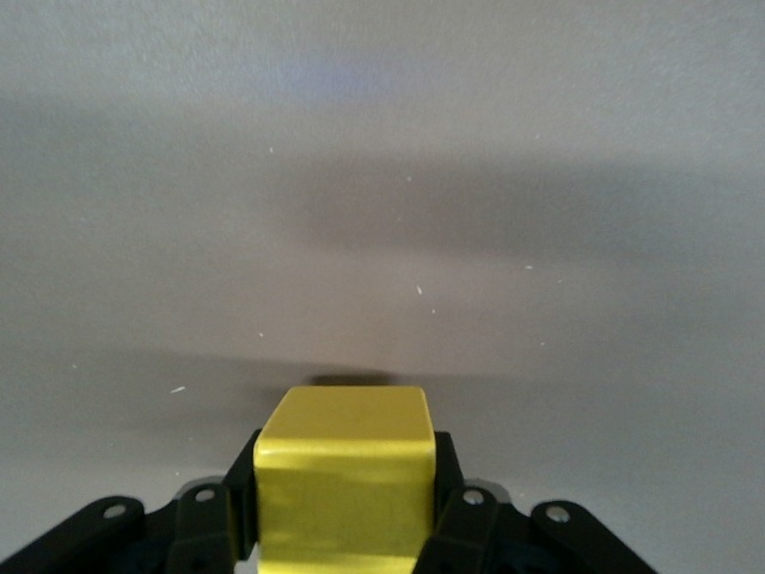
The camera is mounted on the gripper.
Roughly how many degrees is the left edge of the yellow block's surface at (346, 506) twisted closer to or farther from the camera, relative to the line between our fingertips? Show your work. Normal (right, down, forward): x=0.02, y=0.08, z=-1.00
Line between the fingertips: x=1.00, y=-0.01, z=0.00
Result: 1 degree closer to the camera.
